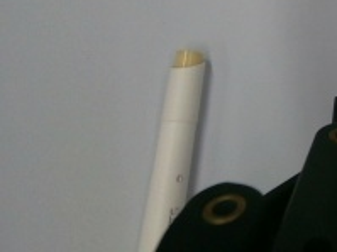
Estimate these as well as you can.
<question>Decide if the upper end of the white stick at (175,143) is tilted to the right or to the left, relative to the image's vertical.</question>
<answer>to the right</answer>
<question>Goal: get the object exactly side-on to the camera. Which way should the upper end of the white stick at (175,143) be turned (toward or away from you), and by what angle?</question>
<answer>turn it toward me by 2°</answer>
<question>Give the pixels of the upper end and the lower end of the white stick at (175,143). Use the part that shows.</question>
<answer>(193,49) and (154,251)</answer>
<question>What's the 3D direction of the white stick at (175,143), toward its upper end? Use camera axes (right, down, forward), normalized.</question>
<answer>x=0.14, y=-0.99, z=0.07</answer>
